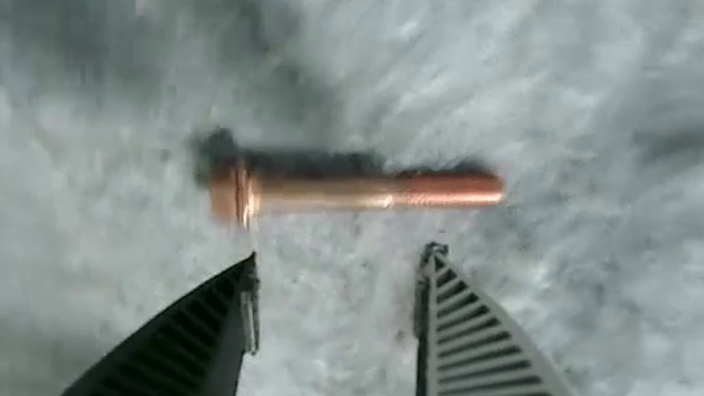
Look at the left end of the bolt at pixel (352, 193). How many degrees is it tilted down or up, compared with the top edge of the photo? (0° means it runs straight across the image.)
2° down
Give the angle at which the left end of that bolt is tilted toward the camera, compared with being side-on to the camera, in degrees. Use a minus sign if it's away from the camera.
1
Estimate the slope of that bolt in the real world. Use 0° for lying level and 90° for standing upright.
0°
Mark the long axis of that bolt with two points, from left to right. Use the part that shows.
(211, 198) and (503, 188)
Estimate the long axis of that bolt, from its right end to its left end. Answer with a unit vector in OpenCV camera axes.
x=-1.00, y=0.03, z=-0.02
